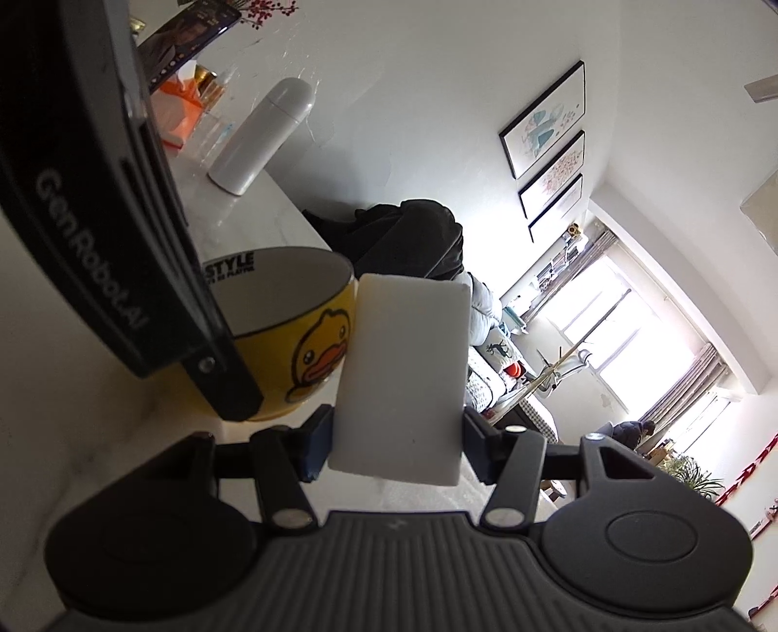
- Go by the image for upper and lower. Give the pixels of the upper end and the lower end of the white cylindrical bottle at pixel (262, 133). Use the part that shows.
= (307, 83) and (220, 187)
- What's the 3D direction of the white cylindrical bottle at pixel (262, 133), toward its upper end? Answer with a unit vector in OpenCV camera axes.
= [0.67, -0.71, -0.21]
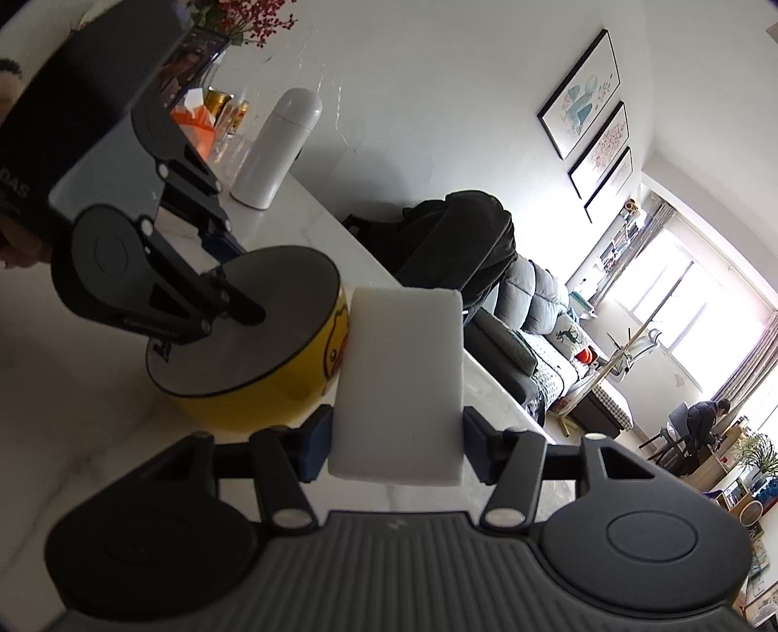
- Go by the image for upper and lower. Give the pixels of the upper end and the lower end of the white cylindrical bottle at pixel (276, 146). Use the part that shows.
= (309, 89) and (246, 205)
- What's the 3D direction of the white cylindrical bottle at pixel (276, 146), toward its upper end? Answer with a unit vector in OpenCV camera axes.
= [0.51, -0.78, -0.35]
